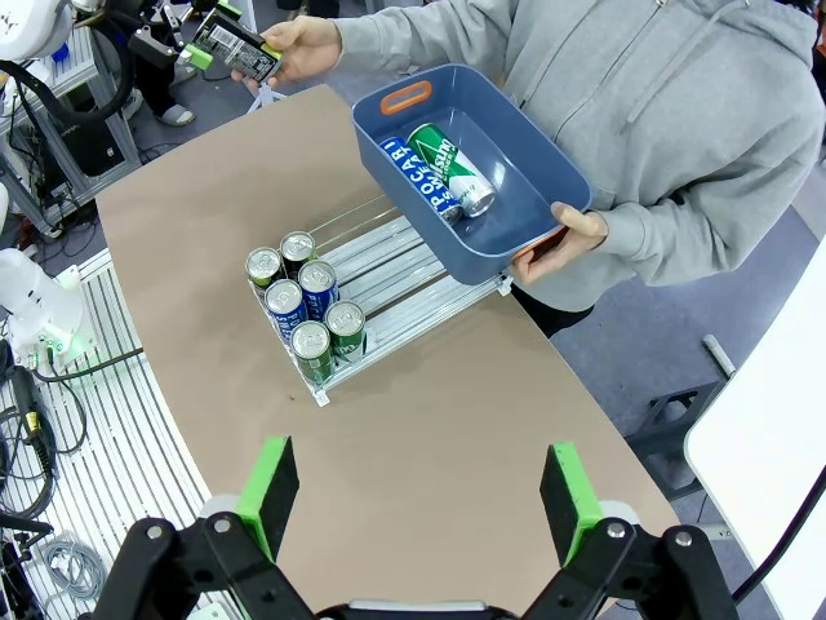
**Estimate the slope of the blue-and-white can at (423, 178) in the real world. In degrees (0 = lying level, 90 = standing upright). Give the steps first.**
Ends: lower (458, 219); upper (387, 138)
Axis, upper to lower (right, down, forward): x=0.58, y=0.78, z=-0.23
Up: x=0.09, y=-0.42, z=-0.90
Result: 4 degrees

